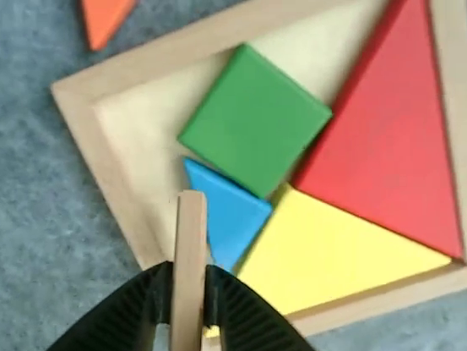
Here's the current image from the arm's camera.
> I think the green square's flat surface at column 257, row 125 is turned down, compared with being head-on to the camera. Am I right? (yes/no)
Yes
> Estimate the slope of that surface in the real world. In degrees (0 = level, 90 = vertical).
5°
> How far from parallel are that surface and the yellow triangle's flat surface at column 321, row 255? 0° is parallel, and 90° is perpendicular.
0°
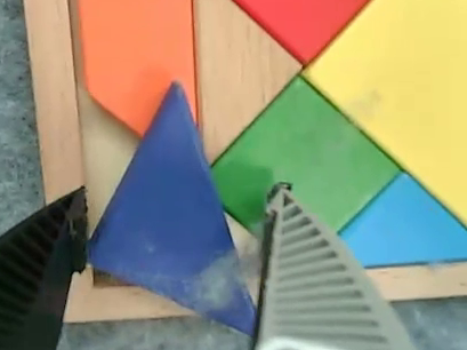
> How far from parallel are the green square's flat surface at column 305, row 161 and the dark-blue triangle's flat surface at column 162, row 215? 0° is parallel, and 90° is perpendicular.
7°
